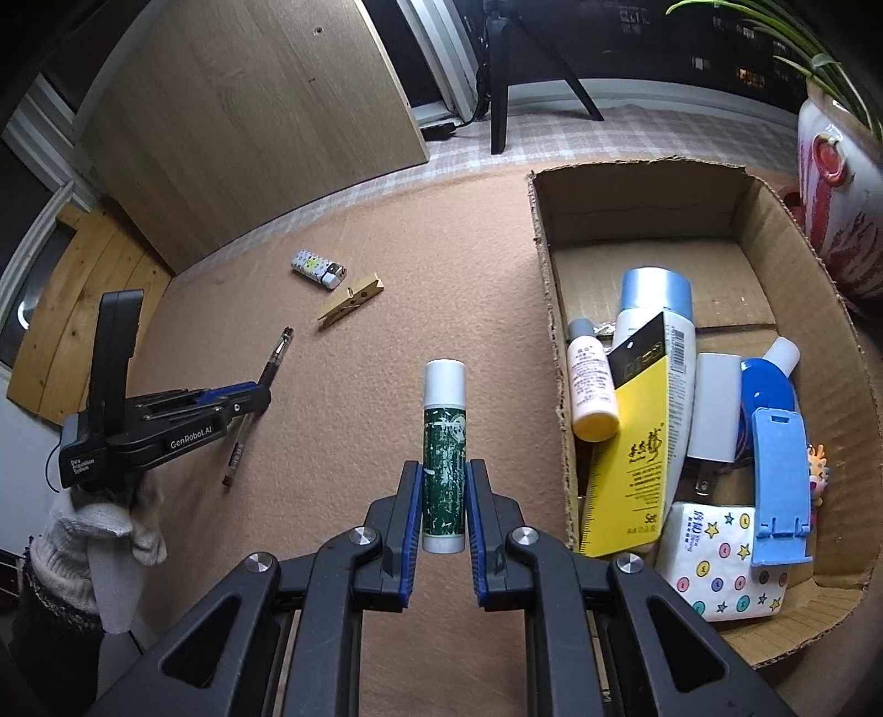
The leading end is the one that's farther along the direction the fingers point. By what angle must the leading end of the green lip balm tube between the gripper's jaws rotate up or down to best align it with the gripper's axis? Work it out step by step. Ends: upper (445, 359); lower (442, 554)
Axis, lower to upper (right, down, forward): [0.02, -0.96, 0.29]
Fingers: [0.00, -0.19, 0.98]
Result: Turn it 62 deg down.
